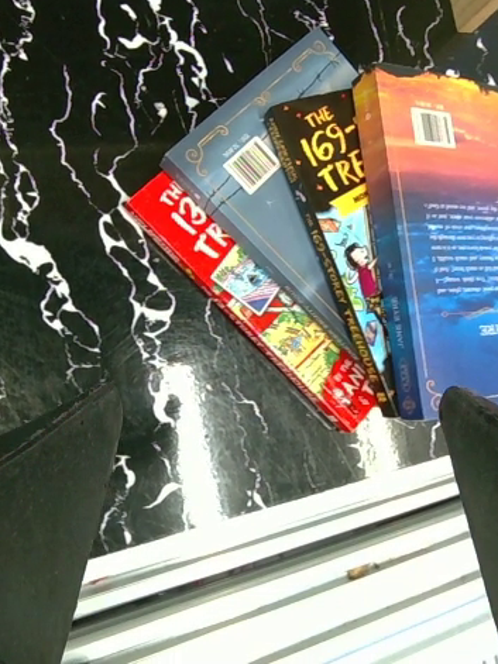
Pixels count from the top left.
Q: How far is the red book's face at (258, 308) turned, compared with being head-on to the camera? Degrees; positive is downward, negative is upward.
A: -4
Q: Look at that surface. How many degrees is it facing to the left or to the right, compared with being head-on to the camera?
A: 14 degrees right
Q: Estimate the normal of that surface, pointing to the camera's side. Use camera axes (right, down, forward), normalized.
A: [0.22, -0.03, -0.97]
